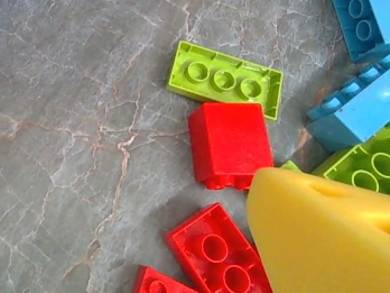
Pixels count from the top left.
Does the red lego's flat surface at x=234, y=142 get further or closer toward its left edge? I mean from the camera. closer
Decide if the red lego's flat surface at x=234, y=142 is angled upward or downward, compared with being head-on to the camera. upward
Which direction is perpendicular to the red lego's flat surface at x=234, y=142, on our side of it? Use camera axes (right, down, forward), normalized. [0.28, -0.21, -0.94]
